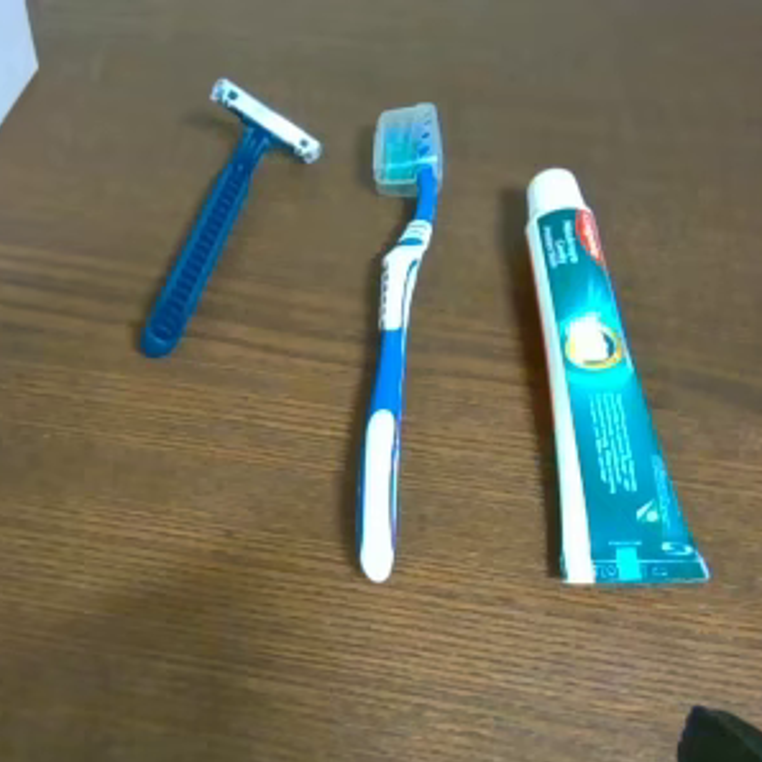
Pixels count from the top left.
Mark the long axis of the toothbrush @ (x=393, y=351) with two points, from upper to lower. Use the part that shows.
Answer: (x=421, y=103) and (x=367, y=580)
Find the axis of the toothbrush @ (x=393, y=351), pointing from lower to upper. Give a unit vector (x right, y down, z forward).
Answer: (0.09, -0.76, 0.64)
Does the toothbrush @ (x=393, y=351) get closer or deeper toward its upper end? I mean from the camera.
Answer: deeper
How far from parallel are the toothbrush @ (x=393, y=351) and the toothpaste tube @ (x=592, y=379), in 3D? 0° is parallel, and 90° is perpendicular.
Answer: 11 degrees
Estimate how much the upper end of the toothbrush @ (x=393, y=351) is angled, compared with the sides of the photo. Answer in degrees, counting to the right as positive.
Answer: 6
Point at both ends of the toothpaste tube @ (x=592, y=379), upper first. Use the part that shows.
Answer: (x=544, y=171) and (x=639, y=589)
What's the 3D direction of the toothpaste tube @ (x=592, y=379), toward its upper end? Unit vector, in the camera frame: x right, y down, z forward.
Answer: (-0.07, -0.83, 0.55)
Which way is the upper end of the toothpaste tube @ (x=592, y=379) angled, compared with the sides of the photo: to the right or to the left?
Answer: to the left
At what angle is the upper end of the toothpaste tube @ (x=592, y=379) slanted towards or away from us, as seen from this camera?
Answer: 33 degrees away from us
